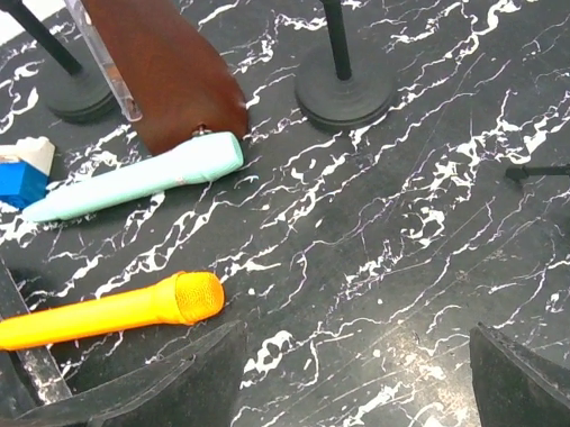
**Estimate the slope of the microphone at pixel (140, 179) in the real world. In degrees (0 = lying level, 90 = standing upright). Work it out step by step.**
Ends: left (24, 218); right (240, 145)
Axis, right to left (right, down, forward): [-0.93, 0.31, 0.19]
Up: [-0.23, -0.41, -0.88]
Result: 4°

